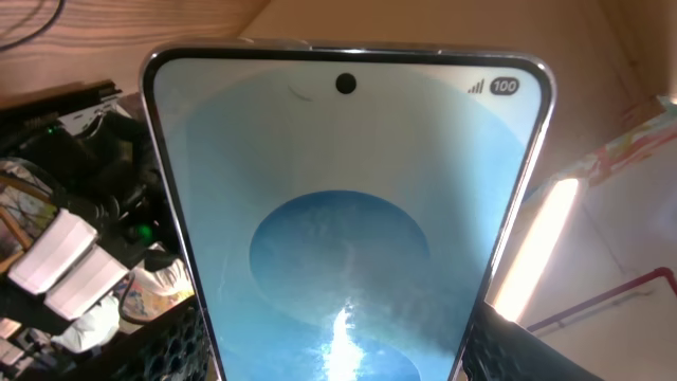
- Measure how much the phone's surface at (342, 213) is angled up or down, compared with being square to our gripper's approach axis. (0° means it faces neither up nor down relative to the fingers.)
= 2° down
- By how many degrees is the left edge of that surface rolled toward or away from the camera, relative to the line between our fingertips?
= 1° away
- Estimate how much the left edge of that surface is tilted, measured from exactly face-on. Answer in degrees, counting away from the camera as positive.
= 1
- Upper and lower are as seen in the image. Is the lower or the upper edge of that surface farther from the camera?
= lower
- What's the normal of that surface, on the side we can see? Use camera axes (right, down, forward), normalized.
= [-0.03, 0.47, -0.88]
